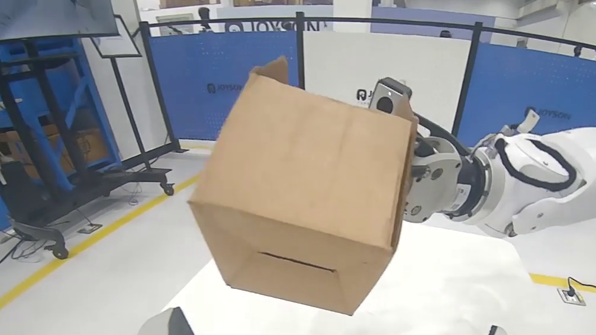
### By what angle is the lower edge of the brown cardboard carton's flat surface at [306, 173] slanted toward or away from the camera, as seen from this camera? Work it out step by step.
Normal (right, down, forward): [0.01, -0.68, -0.73]
Result: 42° toward

